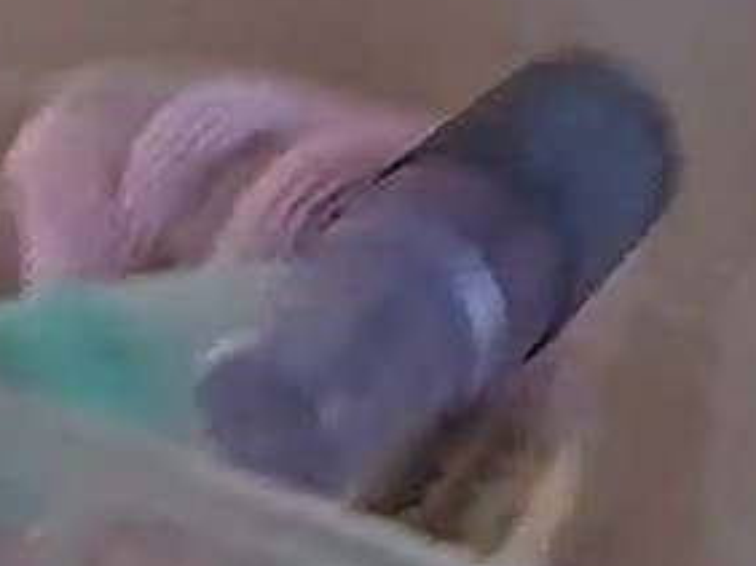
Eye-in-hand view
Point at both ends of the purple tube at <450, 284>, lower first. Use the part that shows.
<251, 485> and <641, 79>
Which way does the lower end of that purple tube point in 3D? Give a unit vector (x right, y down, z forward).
x=-0.51, y=0.48, z=-0.71
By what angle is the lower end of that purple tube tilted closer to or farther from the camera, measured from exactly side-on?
49 degrees closer.
